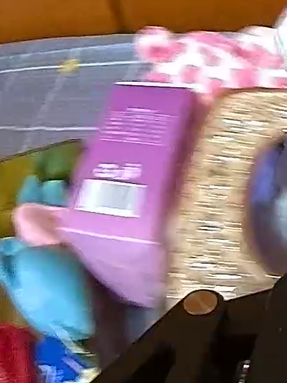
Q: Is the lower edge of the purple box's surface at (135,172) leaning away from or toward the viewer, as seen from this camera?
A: Toward
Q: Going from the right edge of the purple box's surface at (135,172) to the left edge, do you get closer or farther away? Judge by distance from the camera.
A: Farther away
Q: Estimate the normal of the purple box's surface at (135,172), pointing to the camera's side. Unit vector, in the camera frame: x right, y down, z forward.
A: x=-0.26, y=-0.57, z=-0.78
